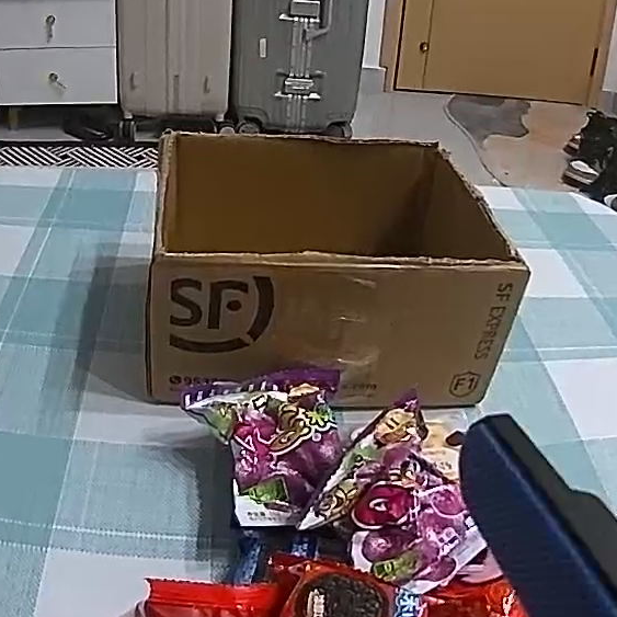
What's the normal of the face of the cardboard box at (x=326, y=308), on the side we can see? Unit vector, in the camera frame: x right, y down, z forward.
x=0.10, y=0.57, z=-0.81
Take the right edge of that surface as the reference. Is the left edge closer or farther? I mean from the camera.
Closer
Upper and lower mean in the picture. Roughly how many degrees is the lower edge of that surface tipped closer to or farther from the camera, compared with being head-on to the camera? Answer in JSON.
{"direction": "farther", "degrees": 35}
